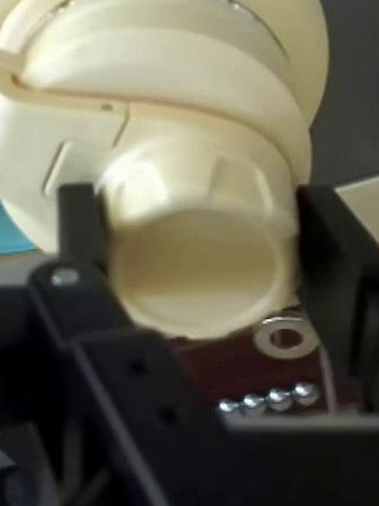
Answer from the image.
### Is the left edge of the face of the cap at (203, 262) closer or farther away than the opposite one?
closer

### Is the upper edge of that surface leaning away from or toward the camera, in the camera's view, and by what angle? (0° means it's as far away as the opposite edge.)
toward by 42°

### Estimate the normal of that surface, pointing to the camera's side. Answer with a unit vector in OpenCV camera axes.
(0.10, 0.65, -0.75)

